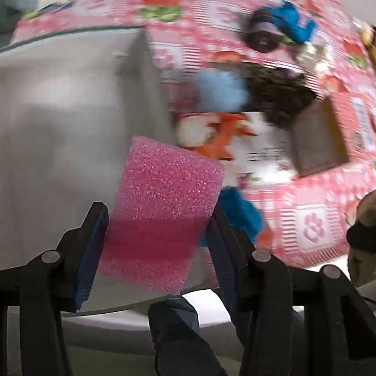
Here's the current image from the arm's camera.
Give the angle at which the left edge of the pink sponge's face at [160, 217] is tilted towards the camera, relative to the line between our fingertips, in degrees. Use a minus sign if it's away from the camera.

-6

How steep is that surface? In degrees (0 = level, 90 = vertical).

13 deg

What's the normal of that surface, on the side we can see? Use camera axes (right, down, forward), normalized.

[0.04, 0.01, -1.00]

